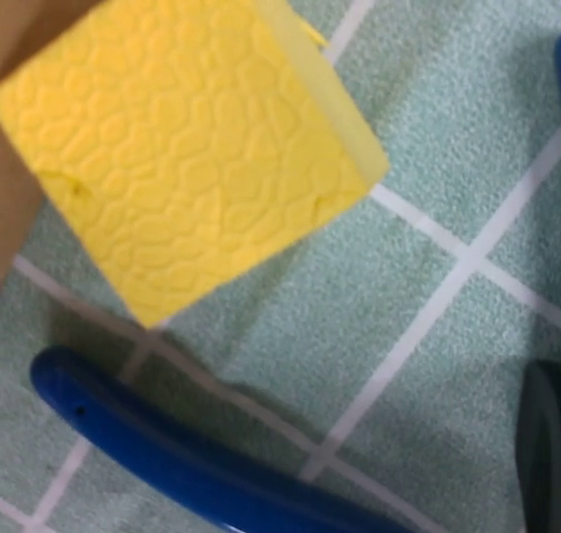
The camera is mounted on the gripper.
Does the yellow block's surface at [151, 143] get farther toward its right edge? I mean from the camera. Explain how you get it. Normal (right, down, forward): x=-0.22, y=0.24, z=-0.95
Result: No.
